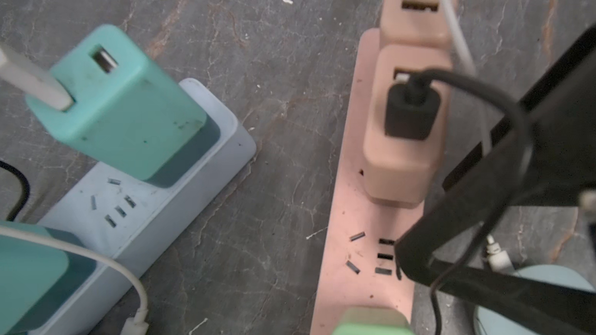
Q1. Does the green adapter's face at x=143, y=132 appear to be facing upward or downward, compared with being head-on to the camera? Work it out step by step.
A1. Normal (right, down, forward): [0.64, 0.58, -0.50]
Result: downward

